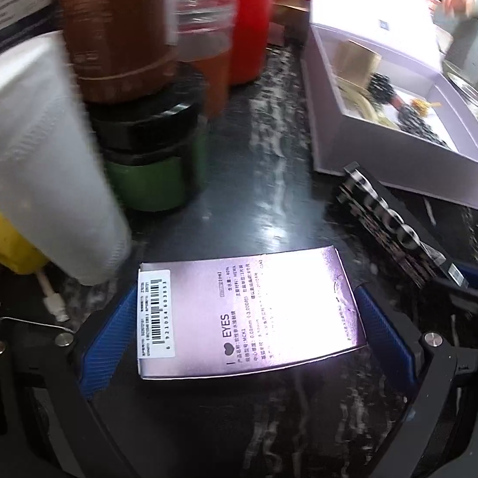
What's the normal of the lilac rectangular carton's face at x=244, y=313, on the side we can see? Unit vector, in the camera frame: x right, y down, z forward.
[0.06, -0.50, -0.86]
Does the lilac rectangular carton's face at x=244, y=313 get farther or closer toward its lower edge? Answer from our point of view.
closer
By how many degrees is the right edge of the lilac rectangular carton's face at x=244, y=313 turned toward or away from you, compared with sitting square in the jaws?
away from me by 4°
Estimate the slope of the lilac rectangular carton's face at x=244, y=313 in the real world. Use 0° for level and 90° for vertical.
4°
